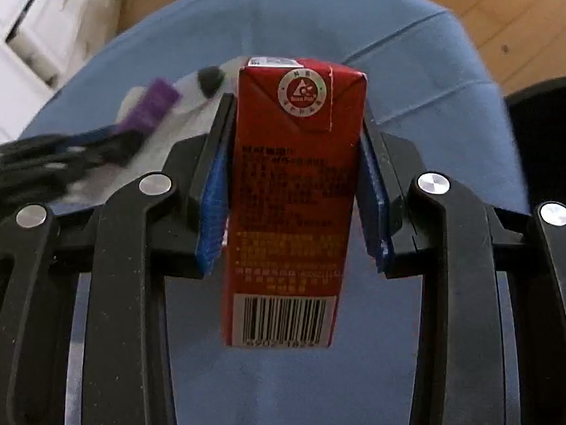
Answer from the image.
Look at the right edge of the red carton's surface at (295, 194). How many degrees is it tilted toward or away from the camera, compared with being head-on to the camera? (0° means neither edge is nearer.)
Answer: Away by 3 deg.
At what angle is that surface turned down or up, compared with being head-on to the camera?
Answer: Down by 19 deg.
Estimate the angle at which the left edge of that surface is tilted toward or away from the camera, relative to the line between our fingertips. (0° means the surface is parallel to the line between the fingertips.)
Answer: Toward by 1 deg.
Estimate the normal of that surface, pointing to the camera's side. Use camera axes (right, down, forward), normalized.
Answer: [0.01, 0.37, -0.93]
